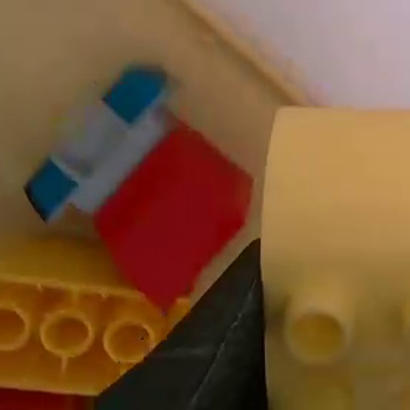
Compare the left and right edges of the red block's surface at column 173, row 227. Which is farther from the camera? The left edge.
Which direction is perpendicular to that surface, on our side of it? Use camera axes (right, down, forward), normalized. (-0.33, 0.03, -0.94)
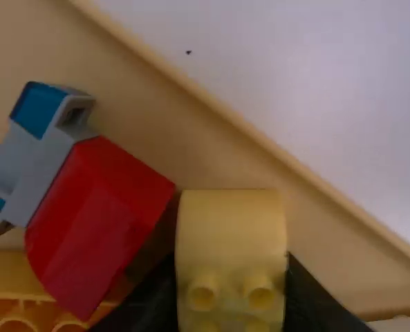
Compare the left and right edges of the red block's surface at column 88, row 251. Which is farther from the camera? The left edge.
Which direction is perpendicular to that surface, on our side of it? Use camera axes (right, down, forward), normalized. (-0.28, -0.04, -0.96)
